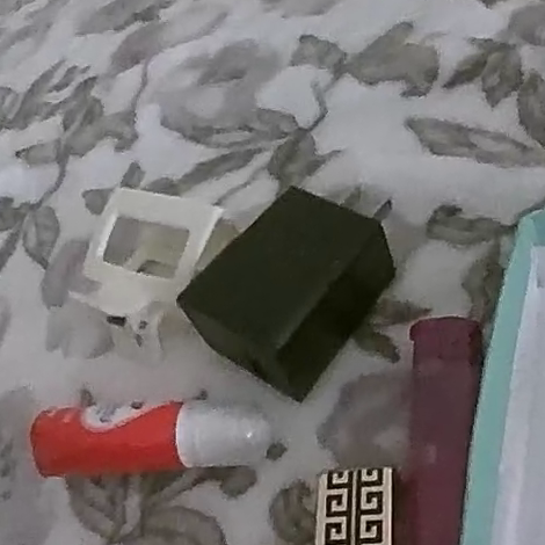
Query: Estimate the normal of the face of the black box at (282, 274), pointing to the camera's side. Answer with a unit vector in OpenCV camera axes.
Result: (-0.29, -0.61, -0.74)
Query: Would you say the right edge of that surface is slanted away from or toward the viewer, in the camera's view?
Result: Toward the viewer
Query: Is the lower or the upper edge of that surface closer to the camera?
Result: The lower edge
